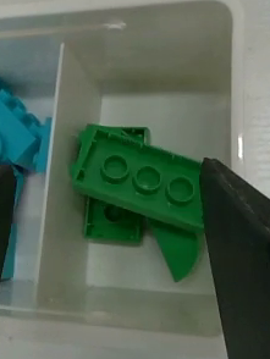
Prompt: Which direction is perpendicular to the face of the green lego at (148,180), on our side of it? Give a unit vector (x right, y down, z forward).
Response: (-0.16, -0.17, -0.97)

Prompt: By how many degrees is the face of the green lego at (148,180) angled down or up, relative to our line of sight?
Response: 10 degrees up.

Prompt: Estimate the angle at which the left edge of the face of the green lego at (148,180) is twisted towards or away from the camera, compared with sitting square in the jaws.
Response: 10 degrees away from the camera.

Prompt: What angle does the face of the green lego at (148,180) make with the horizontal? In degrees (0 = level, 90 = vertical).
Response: 7 degrees.

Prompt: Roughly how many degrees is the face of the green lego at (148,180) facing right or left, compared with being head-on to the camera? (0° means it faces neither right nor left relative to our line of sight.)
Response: 8 degrees left.

